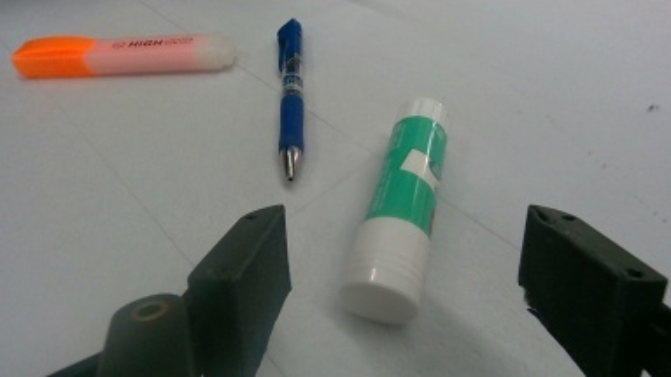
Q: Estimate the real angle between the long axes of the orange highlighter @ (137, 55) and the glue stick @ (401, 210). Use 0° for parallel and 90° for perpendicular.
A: 74 deg
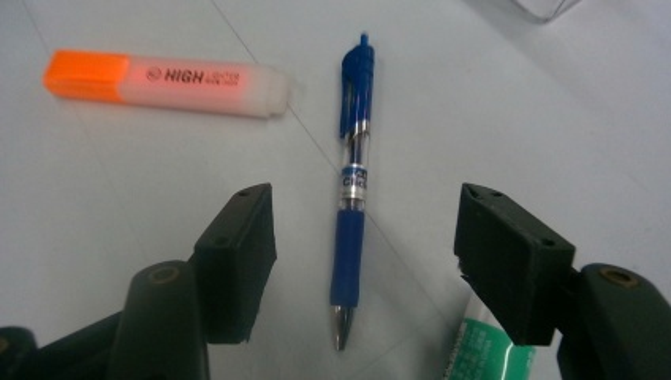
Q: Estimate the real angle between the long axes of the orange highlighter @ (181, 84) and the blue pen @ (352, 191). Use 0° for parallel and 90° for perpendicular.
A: 87 deg
